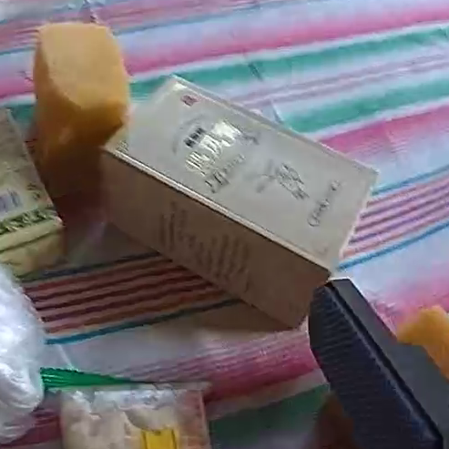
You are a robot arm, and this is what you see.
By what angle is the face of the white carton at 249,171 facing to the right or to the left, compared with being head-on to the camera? 11 degrees to the right.
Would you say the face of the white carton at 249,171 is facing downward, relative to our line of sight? No.
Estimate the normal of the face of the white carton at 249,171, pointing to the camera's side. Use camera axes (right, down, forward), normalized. [0.12, -0.55, -0.82]
